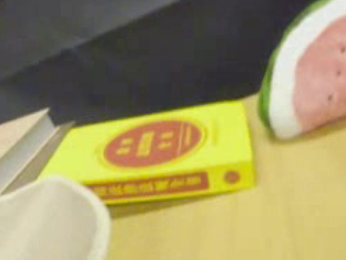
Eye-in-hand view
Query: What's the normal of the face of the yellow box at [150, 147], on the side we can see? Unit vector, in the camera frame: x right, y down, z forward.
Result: x=-0.20, y=-0.87, z=-0.45
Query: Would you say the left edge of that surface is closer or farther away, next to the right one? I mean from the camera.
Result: farther away
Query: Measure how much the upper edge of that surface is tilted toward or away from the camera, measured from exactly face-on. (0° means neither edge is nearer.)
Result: 61 degrees away from the camera
